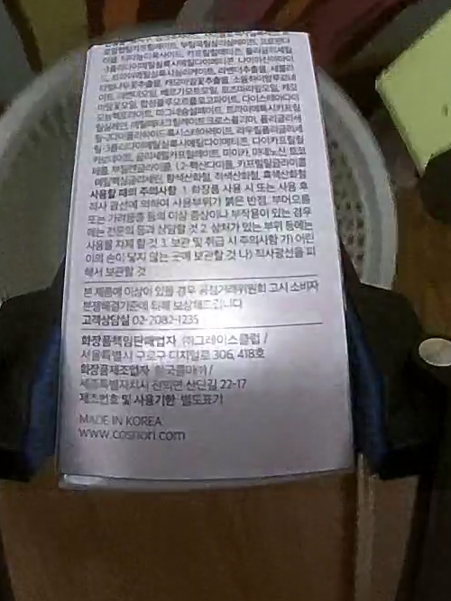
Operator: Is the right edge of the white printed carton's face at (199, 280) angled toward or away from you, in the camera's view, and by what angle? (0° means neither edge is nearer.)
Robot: toward by 3°
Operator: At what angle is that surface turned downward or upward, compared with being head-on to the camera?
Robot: up by 15°
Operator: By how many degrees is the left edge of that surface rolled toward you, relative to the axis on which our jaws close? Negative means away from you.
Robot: -3
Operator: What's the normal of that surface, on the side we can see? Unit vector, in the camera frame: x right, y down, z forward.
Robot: [-0.01, -0.22, -0.98]
